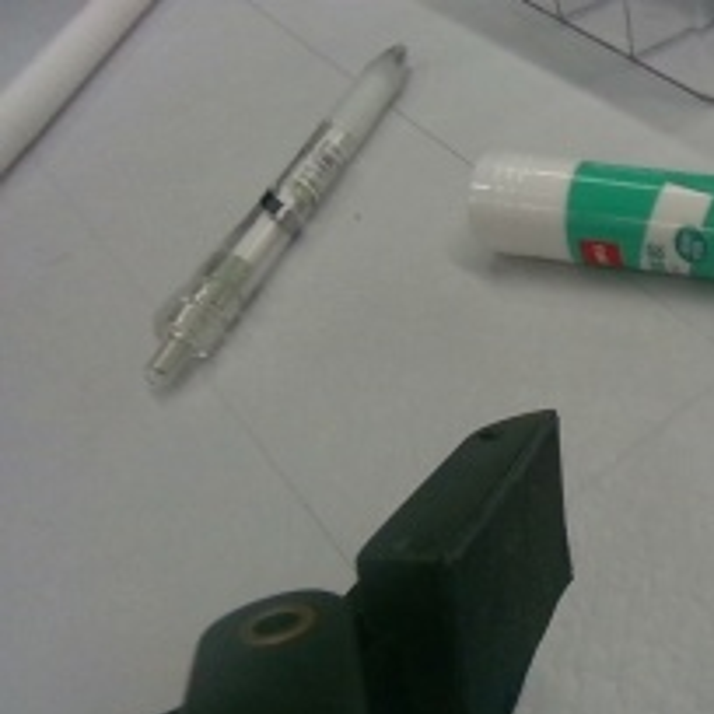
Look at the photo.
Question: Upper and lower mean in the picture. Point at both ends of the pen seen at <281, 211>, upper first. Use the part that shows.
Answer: <405, 48> and <151, 384>

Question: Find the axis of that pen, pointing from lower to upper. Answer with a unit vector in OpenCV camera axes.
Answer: x=0.40, y=-0.76, z=0.51

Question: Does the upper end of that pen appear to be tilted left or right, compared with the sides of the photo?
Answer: Right.

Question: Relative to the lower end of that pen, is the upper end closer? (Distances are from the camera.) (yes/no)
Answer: No.

